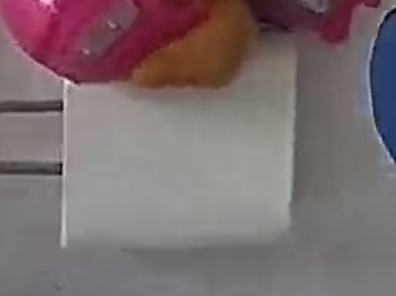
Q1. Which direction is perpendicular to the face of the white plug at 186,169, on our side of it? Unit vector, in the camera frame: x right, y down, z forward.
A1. x=0.12, y=0.25, z=-0.96

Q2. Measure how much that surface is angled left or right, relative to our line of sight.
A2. 7° right.

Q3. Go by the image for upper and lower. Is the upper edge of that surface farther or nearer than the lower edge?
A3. Nearer.

